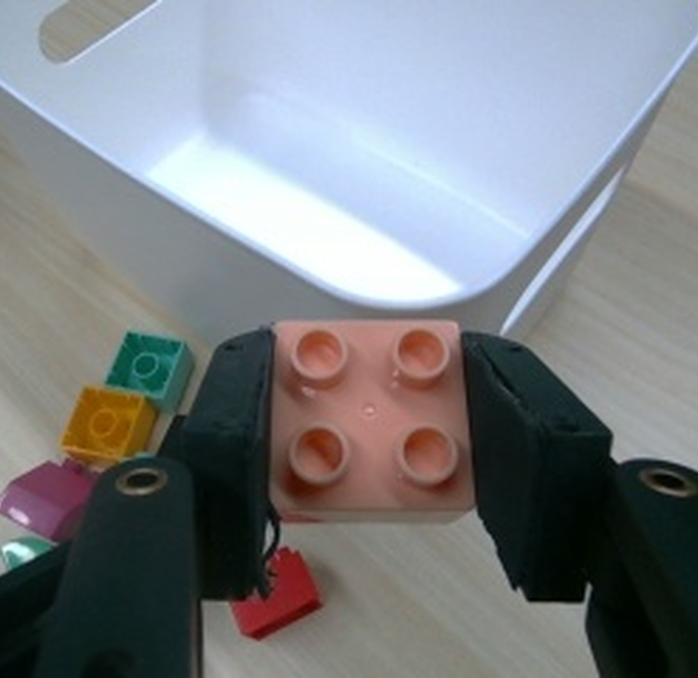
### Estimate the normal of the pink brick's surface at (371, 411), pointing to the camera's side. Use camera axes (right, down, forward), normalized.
(0.00, -0.46, -0.89)

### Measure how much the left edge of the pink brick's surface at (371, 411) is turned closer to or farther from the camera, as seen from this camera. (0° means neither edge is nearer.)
closer to the camera by 2°

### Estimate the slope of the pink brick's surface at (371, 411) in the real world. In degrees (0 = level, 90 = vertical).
3°

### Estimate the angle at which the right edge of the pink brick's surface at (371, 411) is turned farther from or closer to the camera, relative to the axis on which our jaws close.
closer to the camera by 3°

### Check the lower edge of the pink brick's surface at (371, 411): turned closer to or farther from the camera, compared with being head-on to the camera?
closer to the camera

